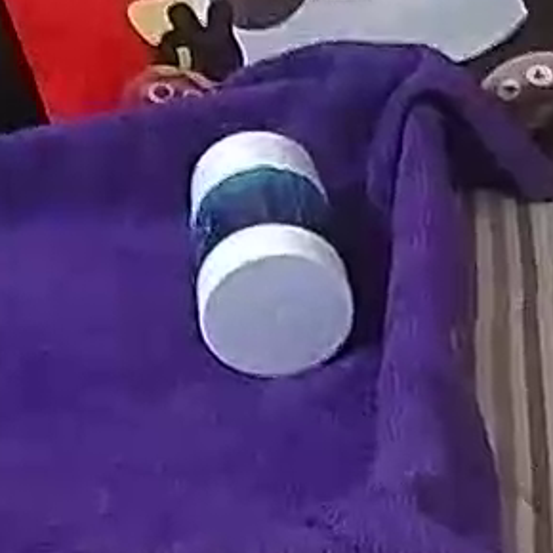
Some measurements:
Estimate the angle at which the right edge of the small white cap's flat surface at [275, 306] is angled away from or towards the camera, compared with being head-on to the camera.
3 deg away
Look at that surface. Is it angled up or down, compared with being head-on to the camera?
Down
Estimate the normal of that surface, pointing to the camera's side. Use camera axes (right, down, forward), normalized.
x=0.05, y=0.47, z=-0.88
